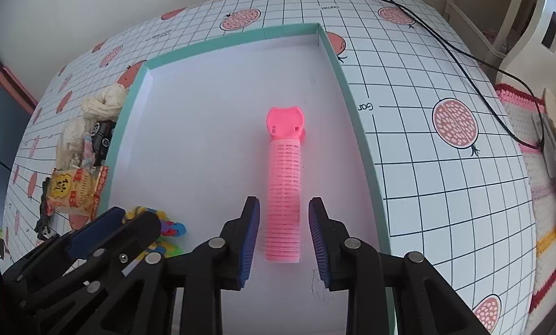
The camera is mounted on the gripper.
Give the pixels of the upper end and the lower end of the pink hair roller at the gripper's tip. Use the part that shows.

(286, 106) and (283, 262)

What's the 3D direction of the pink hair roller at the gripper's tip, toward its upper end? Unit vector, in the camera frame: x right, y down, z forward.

x=0.03, y=-0.97, z=0.26

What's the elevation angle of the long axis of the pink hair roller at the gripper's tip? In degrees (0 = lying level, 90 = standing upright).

7°.

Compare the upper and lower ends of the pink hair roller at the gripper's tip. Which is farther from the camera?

Upper.

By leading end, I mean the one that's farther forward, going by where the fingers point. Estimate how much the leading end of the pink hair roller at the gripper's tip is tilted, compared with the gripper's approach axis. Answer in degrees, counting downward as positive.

-55

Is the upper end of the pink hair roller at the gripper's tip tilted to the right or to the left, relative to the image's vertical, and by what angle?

Right by 1°.

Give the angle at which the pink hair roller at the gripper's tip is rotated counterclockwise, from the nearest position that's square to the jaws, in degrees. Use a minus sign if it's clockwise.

-2

